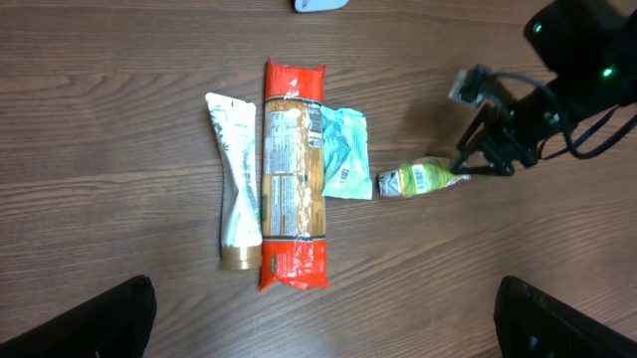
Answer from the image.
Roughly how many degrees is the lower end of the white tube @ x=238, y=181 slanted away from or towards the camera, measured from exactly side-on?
9 degrees towards

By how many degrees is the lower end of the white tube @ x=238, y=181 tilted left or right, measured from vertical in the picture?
3 degrees right

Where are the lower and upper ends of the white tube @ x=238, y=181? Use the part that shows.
x=243, y=269 and x=233, y=93

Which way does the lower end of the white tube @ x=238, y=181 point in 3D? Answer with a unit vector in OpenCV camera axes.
(0.09, 0.99, -0.14)

